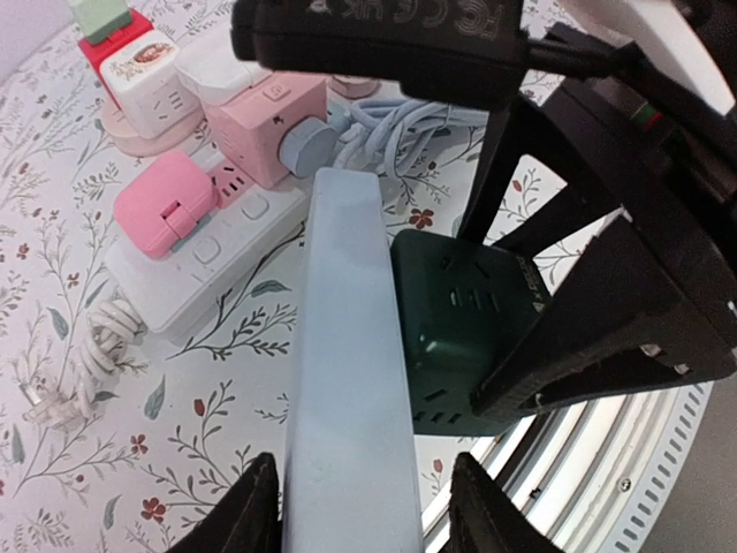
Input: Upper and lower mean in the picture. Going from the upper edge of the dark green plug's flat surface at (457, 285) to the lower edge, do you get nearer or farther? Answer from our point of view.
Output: Nearer.
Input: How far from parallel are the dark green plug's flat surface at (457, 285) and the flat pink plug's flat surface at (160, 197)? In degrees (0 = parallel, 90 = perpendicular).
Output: 29 deg.
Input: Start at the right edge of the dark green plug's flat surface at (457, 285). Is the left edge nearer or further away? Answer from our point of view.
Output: Nearer.
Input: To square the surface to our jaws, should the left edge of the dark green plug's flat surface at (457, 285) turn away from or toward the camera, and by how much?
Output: Turn it 12 deg away from the camera.
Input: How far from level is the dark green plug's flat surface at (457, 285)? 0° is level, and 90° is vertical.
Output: 28 deg.
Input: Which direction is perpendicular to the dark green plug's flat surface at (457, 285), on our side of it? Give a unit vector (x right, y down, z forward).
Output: x=0.22, y=-0.69, z=-0.69
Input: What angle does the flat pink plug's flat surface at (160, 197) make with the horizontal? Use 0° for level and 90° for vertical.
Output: 2 deg.
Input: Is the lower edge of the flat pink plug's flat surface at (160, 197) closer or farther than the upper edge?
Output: Closer.
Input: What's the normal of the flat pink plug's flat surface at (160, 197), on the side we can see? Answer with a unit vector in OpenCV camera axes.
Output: x=0.05, y=-0.31, z=-0.95
